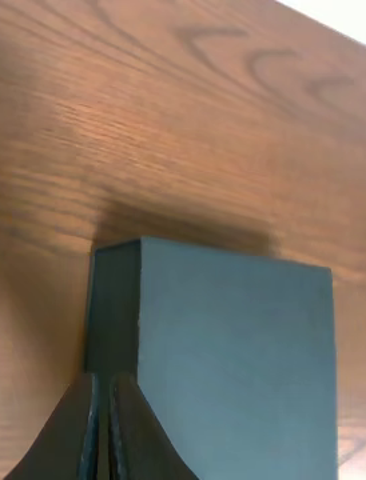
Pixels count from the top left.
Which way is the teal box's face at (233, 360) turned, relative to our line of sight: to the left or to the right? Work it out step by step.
Normal (right, down, forward): x=0.60, y=-0.14, z=-0.79
Result: to the right
